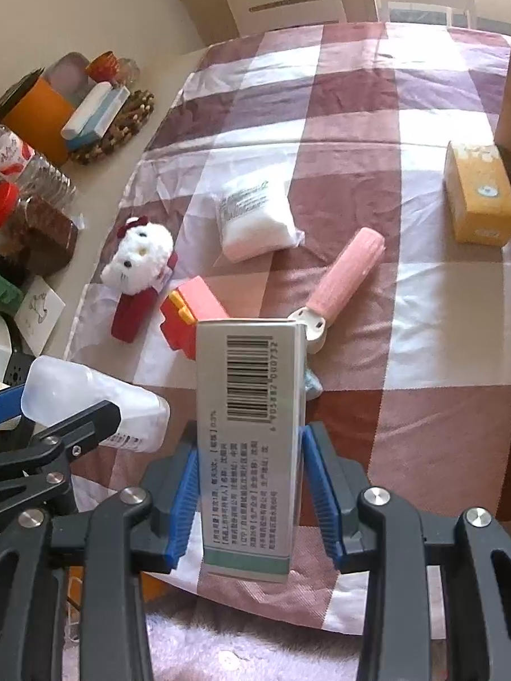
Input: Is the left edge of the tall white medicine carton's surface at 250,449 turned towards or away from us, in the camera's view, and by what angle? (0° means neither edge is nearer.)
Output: Away from us by 14 degrees.
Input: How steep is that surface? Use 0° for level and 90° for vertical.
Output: 18 degrees.
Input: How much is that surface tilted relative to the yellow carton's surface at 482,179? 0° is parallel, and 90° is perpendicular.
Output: 18 degrees.
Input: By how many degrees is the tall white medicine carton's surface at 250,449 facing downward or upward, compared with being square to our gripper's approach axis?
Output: Upward by 14 degrees.
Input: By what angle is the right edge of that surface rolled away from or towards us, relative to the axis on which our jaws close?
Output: Towards us by 13 degrees.
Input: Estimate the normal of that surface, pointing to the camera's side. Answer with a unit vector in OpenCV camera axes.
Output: x=-0.21, y=0.02, z=-0.98
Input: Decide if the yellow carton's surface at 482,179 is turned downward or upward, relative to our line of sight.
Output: Upward.
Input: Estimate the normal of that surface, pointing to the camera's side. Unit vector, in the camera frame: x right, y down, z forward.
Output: x=-0.31, y=-0.26, z=-0.91
